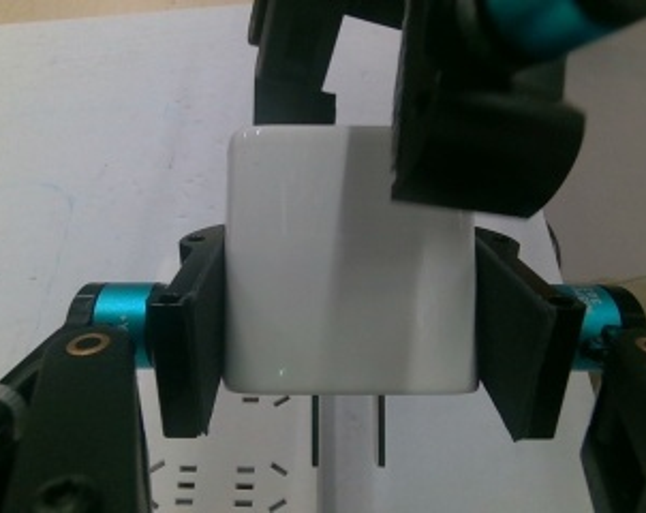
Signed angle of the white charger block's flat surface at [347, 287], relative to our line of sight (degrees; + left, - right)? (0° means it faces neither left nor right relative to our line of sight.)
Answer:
-5
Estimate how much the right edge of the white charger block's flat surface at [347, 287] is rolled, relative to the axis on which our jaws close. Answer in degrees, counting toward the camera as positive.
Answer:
1
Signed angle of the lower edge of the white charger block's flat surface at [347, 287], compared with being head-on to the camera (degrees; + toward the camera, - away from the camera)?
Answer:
-4
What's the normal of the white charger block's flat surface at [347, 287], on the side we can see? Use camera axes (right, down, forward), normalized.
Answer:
x=0.03, y=0.00, z=-1.00
